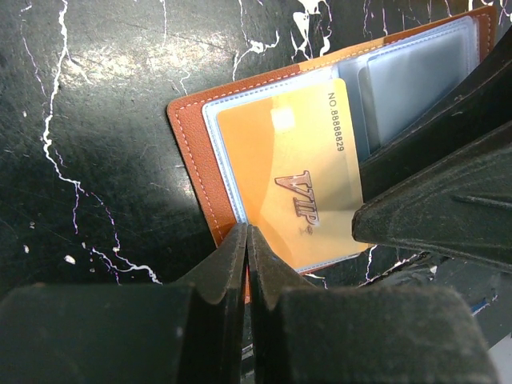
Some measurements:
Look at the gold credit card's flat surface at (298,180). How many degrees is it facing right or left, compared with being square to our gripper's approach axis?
right by 10°
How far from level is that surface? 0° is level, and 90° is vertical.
19°
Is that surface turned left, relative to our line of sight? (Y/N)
N
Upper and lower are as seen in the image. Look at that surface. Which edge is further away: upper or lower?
lower
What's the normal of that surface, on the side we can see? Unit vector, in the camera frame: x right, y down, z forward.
[0.16, 0.31, -0.94]
